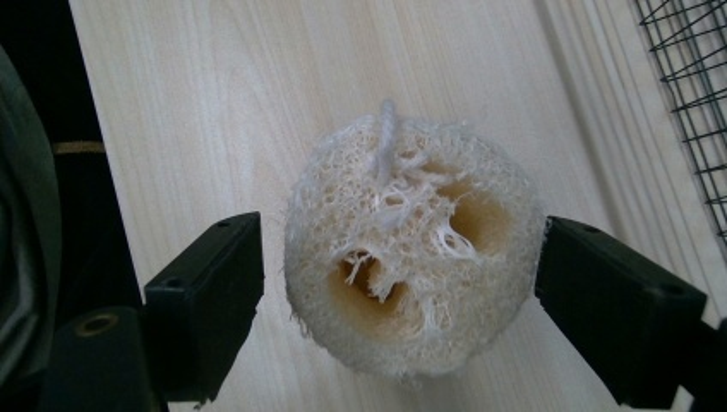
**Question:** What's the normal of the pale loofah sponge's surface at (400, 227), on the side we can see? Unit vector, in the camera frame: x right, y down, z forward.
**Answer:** (0.02, 0.11, -0.99)

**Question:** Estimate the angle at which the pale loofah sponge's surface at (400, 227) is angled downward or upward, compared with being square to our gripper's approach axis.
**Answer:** upward by 12 degrees

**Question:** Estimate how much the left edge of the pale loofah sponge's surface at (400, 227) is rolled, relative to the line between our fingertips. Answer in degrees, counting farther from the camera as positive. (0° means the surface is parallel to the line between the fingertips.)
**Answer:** -1

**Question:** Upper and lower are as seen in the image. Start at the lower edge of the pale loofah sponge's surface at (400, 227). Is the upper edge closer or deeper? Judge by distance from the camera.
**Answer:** closer

